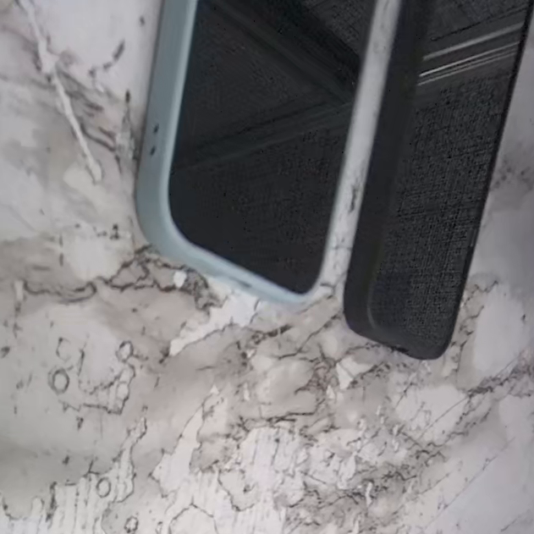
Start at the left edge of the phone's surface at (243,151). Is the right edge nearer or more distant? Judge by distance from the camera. more distant
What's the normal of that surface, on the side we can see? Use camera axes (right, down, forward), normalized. x=0.80, y=-0.05, z=-0.60
